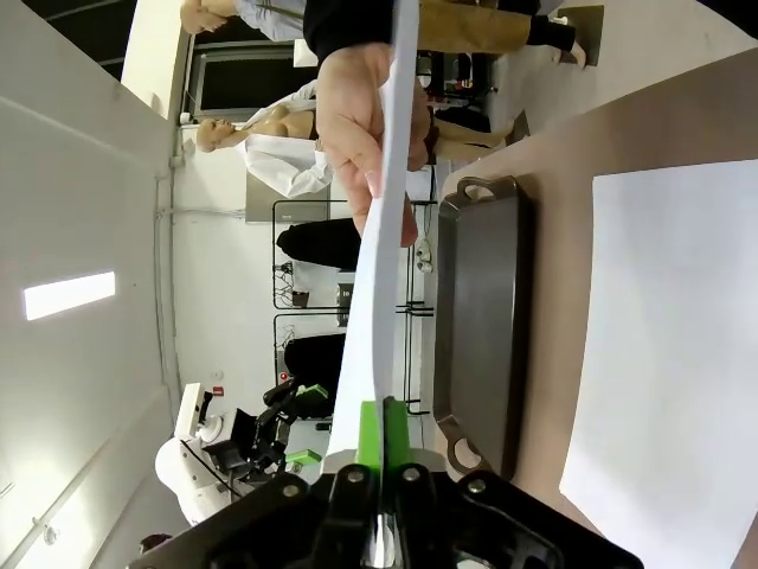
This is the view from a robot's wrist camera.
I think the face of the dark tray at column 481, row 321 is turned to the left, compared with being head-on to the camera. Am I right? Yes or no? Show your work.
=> Normal (right, down, forward): [-0.99, 0.01, -0.15]
Result: Yes
